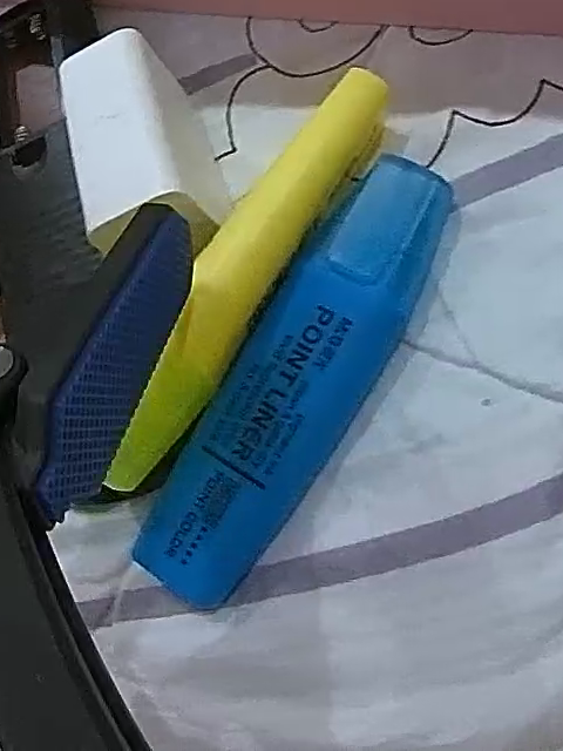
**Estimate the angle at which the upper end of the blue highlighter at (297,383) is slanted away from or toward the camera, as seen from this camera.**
Toward the camera by 3°

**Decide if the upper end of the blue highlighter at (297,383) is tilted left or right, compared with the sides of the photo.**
Right

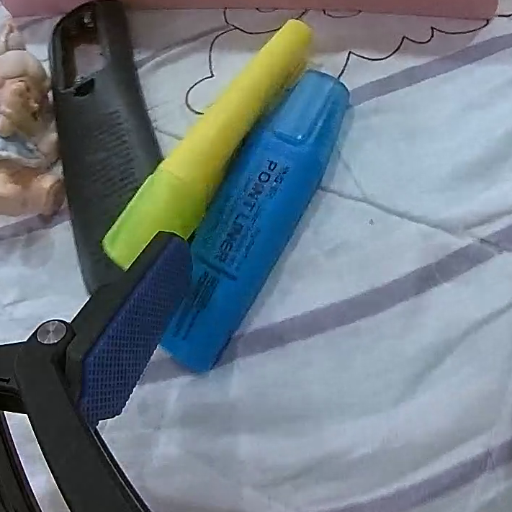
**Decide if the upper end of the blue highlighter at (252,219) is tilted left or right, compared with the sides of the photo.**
Right

